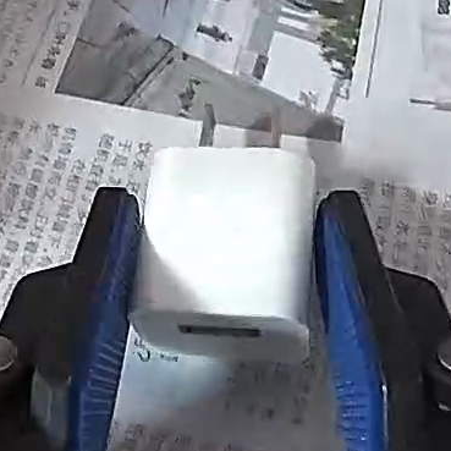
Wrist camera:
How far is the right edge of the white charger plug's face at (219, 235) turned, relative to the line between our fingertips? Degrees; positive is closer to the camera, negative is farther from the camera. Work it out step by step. Normal (right, down, forward): [-0.13, -0.32, -0.94]
Line between the fingertips: [1.00, 0.00, 0.00]
Result: 7
